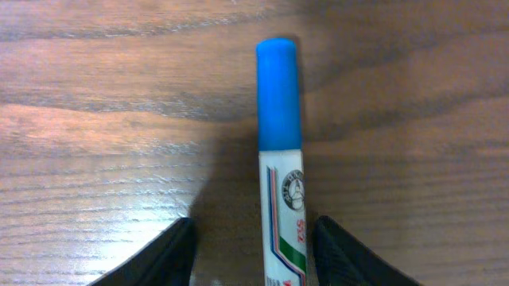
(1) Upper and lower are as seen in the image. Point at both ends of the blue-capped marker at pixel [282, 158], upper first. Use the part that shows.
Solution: [278, 38] and [286, 285]
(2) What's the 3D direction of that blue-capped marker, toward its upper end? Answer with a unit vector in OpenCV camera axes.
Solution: x=-0.02, y=-1.00, z=0.10
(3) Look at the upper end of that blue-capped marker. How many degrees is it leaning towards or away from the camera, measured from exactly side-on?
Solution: Away by 2°
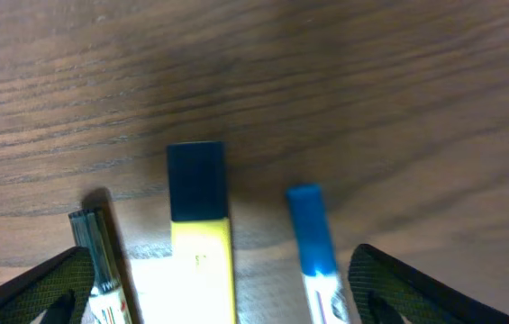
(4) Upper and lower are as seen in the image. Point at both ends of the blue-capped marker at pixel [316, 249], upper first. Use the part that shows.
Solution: [301, 185] and [332, 323]
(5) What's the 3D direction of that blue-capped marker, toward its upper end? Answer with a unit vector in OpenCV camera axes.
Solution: x=-0.22, y=-0.98, z=0.02
